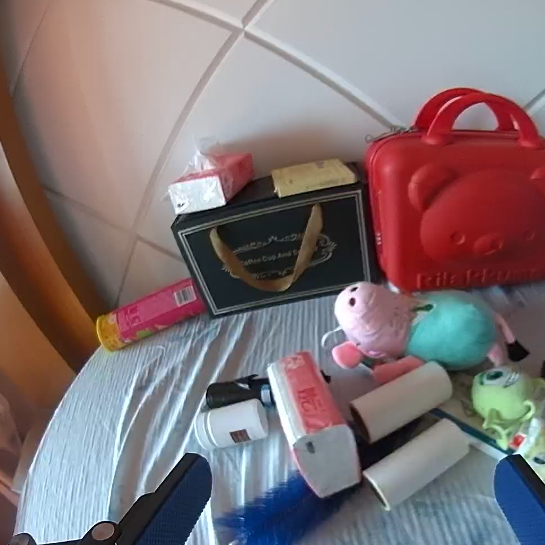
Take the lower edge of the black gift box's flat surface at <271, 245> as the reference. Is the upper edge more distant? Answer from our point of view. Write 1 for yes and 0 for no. 0
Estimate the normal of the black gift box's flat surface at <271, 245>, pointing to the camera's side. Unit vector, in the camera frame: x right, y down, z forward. [-0.04, 0.55, -0.83]
